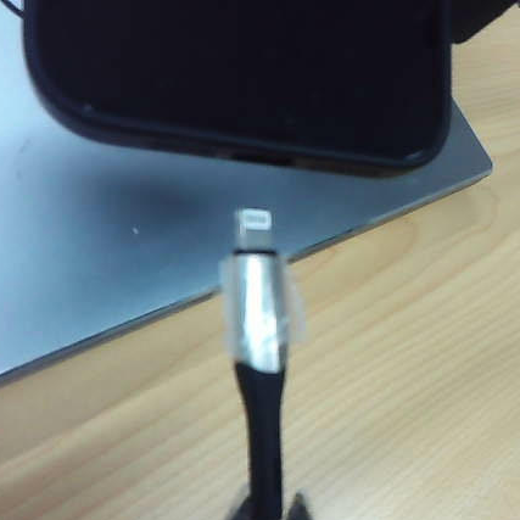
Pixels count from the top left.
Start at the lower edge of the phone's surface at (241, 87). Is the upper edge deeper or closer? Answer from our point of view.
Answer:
Deeper.
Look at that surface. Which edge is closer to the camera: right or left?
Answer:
Left.
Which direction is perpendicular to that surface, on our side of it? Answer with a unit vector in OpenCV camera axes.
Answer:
[0.27, -0.09, -0.96]
